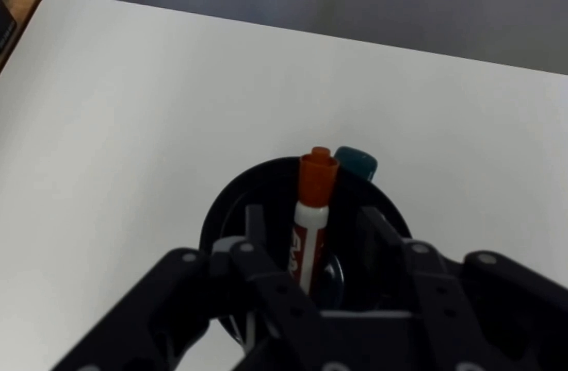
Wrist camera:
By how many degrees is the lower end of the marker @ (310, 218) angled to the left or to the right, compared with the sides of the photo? left by 10 deg
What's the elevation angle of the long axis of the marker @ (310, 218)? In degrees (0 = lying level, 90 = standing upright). 45 deg
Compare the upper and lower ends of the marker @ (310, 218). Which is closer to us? upper
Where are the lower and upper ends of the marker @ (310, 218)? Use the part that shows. (298, 292) and (322, 147)
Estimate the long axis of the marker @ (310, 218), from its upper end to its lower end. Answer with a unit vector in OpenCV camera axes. (-0.13, 0.93, 0.35)
